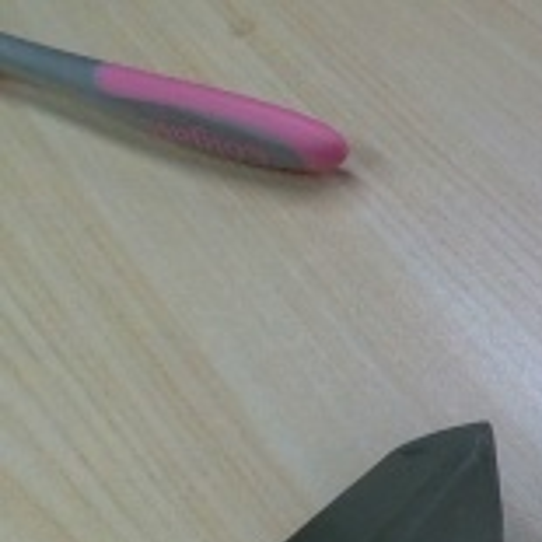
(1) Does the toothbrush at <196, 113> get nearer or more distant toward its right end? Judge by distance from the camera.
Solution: Nearer.
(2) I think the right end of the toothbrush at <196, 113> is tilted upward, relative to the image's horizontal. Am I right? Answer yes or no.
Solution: No.
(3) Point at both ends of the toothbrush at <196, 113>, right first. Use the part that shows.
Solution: <346, 160> and <0, 51>
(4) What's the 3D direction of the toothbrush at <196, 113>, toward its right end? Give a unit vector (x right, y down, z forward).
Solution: (0.69, 0.24, -0.68)
